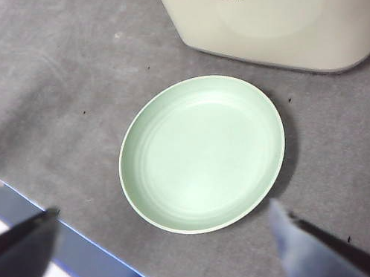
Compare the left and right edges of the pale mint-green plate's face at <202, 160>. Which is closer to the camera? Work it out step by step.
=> Normal (right, down, forward): [-0.33, -0.44, -0.84]
Result: The right edge.
